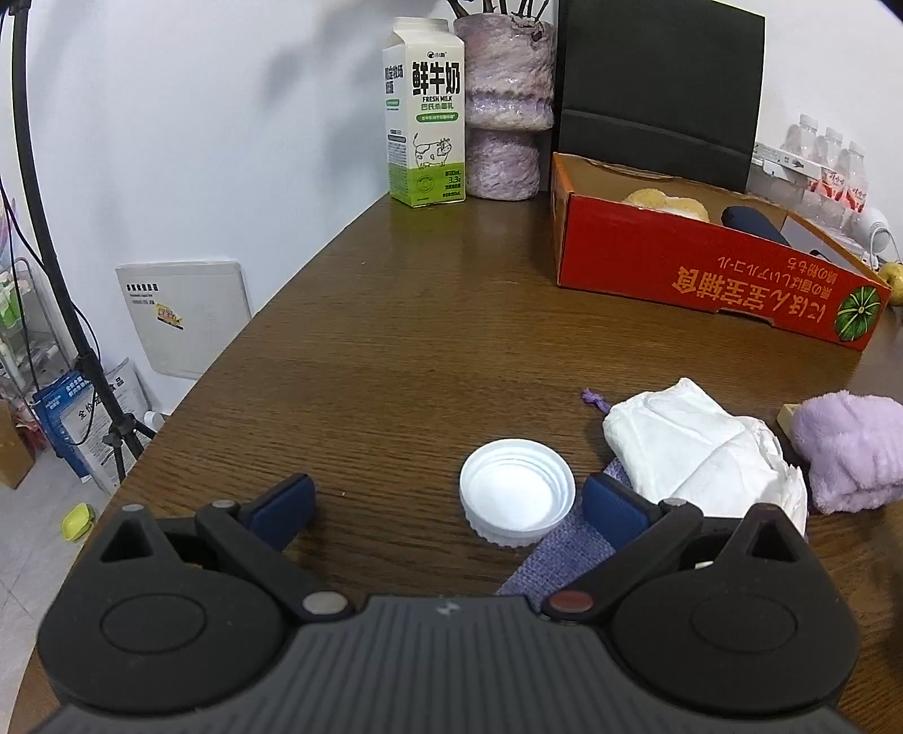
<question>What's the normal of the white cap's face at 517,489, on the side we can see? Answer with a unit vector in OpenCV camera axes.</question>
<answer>x=-0.06, y=-0.72, z=-0.69</answer>
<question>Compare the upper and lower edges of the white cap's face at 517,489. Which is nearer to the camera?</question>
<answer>the lower edge</answer>
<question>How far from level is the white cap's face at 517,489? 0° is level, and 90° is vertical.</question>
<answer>7°</answer>
